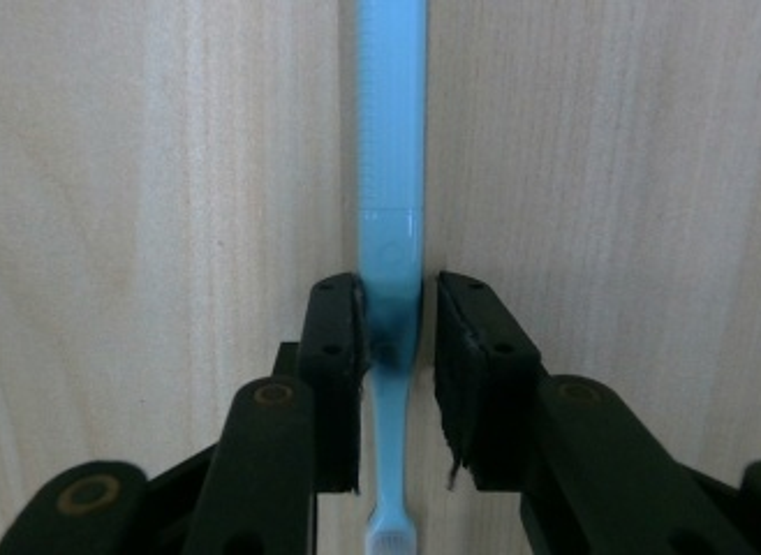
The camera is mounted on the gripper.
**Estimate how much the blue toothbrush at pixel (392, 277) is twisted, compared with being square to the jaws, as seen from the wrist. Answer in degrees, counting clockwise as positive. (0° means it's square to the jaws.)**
-1

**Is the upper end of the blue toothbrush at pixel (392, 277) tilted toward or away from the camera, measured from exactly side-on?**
toward

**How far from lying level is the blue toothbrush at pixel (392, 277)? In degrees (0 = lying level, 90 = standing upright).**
0°

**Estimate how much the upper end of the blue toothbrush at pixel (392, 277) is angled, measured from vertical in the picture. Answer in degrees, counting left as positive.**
0

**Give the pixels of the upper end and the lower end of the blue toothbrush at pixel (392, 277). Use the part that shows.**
(394, 0) and (390, 554)

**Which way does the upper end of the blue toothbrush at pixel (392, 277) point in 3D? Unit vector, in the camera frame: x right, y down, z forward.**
[0.00, -0.97, -0.26]

